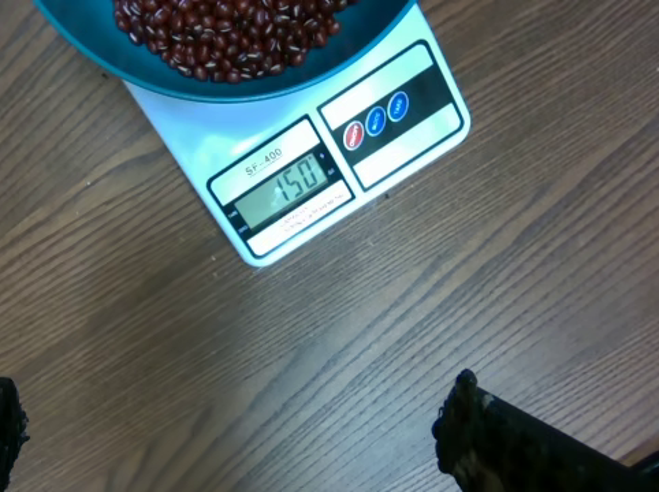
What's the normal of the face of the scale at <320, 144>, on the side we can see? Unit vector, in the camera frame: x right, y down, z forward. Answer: x=0.27, y=0.26, z=-0.93
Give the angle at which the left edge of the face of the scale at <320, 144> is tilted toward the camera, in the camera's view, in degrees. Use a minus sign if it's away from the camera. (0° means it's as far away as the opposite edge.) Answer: 14
